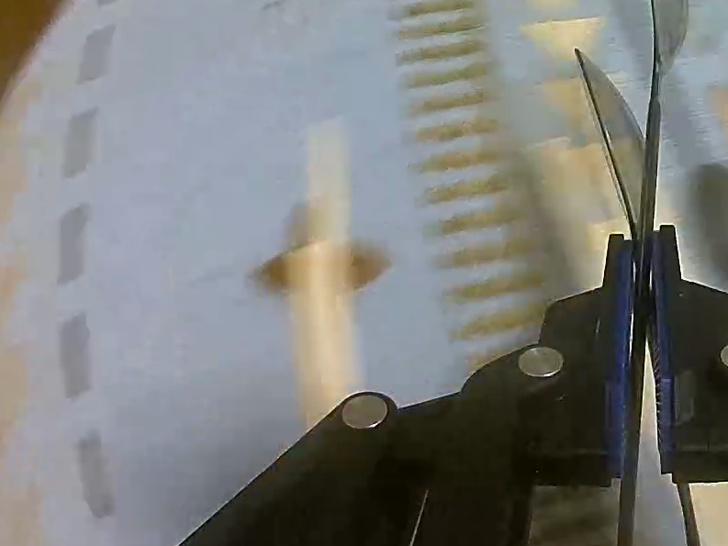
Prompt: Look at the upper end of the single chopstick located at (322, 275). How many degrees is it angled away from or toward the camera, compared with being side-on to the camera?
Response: away by 15 deg

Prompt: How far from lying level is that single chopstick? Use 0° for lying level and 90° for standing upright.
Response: 1 deg

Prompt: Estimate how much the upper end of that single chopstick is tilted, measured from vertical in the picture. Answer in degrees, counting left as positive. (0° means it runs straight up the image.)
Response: -1

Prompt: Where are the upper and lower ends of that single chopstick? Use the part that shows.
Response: (332, 121) and (329, 429)

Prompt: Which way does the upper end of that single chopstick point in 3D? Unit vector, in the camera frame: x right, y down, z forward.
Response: (0.02, -0.97, 0.26)

